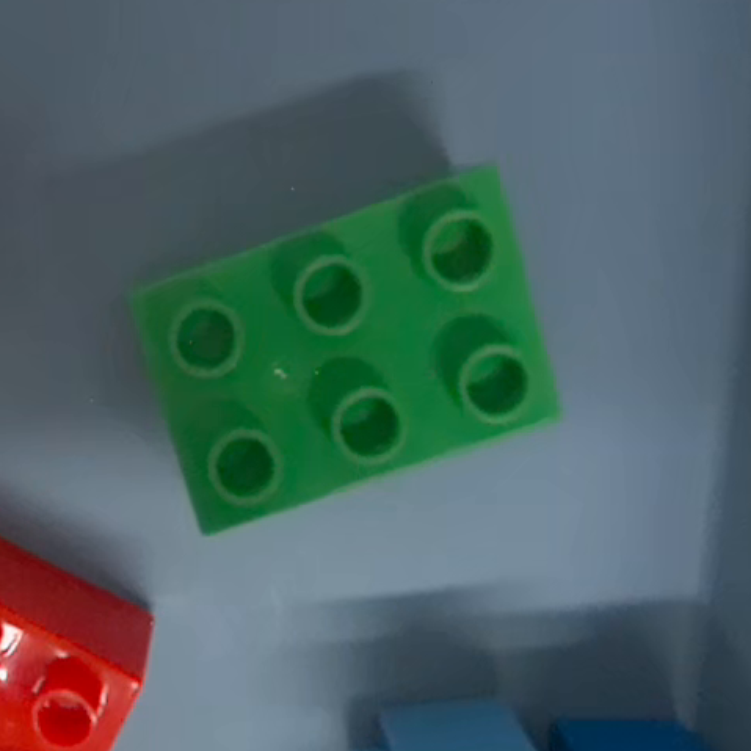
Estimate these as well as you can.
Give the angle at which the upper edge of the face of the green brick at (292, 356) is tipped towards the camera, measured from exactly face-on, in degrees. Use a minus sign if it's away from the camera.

8

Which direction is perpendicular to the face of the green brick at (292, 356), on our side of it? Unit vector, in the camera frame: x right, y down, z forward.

(0.18, 0.16, -0.97)

